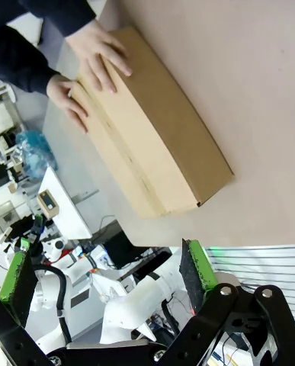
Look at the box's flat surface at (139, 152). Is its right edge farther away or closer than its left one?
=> closer
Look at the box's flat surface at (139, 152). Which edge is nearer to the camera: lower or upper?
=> upper
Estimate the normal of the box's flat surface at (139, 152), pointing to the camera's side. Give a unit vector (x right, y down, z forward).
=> x=-0.74, y=0.47, z=-0.49
